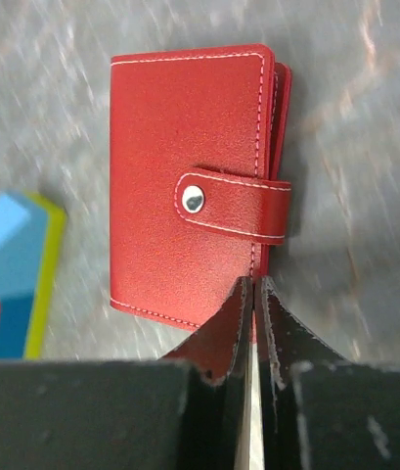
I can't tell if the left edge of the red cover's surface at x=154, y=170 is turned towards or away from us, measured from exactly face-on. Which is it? away from us
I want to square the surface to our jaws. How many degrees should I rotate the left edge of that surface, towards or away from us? turn it 30° towards us
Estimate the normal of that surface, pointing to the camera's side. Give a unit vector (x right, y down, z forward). (-0.62, 0.12, -0.77)
